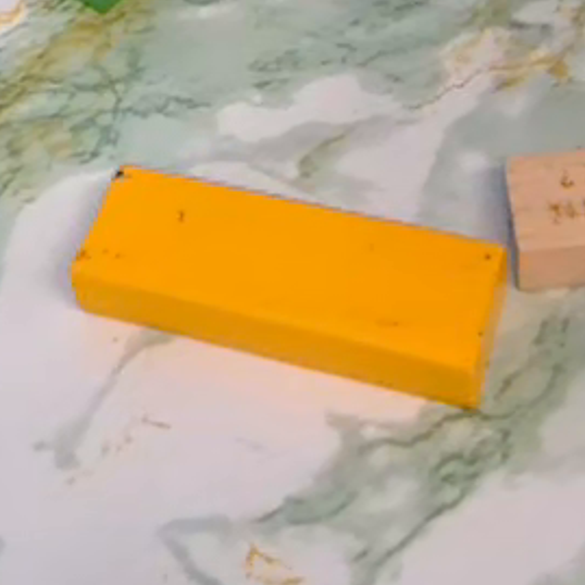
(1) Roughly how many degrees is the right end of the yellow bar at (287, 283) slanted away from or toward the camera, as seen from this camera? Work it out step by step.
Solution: Ends: right (497, 336); left (82, 231)
Axis, left to right (right, down, forward): x=0.94, y=0.21, z=-0.26
Result: 16° toward the camera
